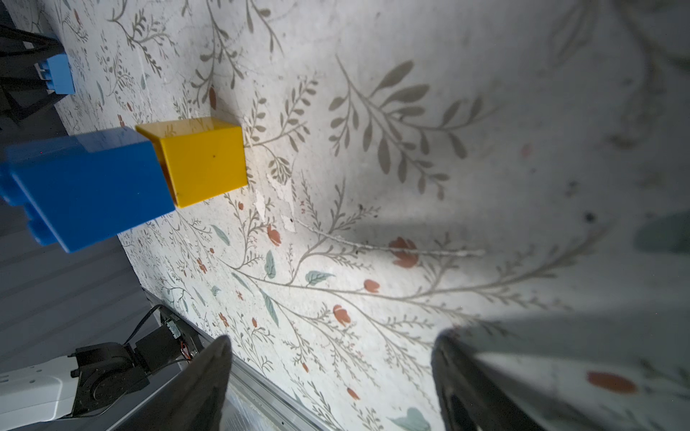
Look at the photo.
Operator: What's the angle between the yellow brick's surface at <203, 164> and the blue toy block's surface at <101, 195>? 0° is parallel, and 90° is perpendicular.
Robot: 4 degrees.
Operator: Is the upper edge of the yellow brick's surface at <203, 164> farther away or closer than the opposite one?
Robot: Closer.
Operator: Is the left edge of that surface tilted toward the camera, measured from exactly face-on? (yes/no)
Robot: Yes.
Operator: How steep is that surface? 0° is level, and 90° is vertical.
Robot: 88 degrees.
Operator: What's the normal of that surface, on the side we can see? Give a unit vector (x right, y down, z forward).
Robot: [0.78, 0.38, -0.49]
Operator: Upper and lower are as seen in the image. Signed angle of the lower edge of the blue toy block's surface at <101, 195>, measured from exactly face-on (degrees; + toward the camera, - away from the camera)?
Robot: -16
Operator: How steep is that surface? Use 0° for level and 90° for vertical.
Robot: 87 degrees.
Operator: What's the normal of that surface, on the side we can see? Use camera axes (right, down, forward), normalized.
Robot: [0.78, 0.33, -0.53]
